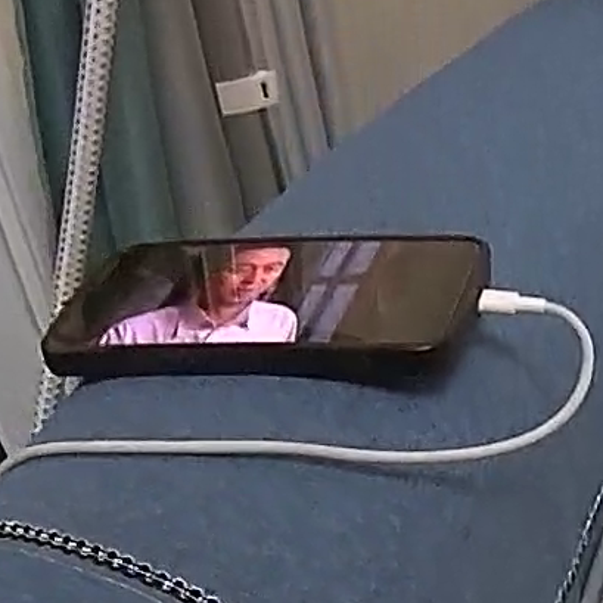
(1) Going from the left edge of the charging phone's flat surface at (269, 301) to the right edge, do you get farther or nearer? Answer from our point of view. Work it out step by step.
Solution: Normal (right, down, forward): (-0.18, -0.84, -0.51)
Result: Nearer
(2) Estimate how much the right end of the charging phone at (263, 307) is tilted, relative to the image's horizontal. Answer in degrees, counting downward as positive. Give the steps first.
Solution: Ends: right (488, 303); left (42, 320)
Result: -2
